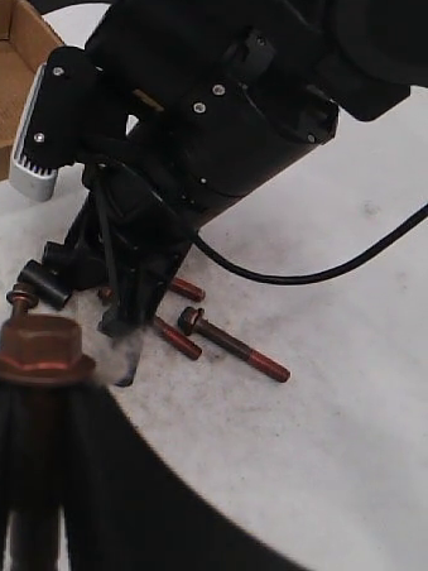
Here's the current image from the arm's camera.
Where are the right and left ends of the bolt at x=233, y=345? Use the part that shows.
x=288, y=379 and x=181, y=313

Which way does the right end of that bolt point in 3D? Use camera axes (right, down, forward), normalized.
(0.83, 0.52, 0.21)

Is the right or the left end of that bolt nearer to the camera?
The left end

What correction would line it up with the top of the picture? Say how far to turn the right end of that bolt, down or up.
Turn it up by 31 deg

